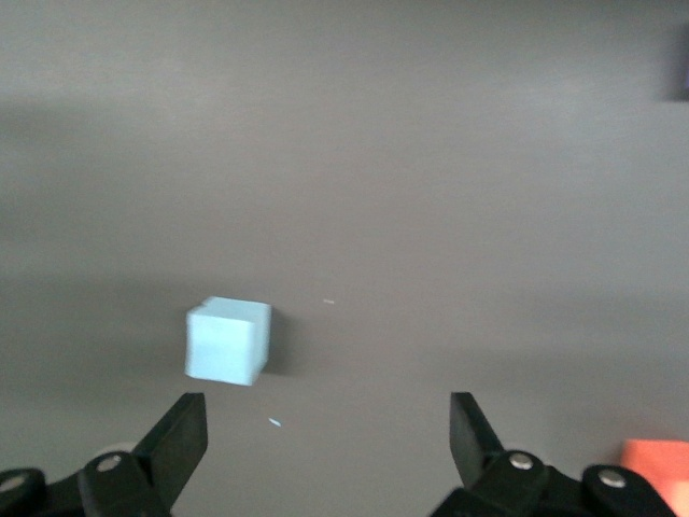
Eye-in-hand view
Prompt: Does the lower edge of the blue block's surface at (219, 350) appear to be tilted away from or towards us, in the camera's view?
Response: Away from us.

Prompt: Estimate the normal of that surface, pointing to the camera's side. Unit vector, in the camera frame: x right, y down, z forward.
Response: x=-0.03, y=0.16, z=-0.99

